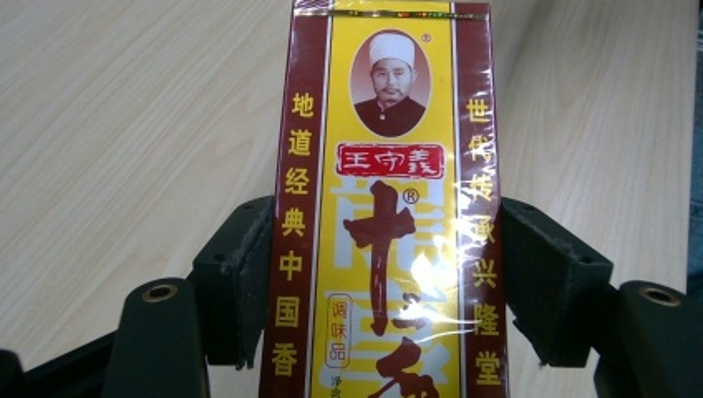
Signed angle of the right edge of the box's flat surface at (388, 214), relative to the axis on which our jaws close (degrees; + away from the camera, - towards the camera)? 0
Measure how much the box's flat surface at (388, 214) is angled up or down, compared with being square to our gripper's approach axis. 31° up.
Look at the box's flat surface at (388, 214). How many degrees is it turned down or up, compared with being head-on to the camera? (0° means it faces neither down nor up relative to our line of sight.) 11° up.
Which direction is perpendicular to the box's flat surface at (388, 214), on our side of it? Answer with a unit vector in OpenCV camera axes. (0.00, -0.24, -0.97)
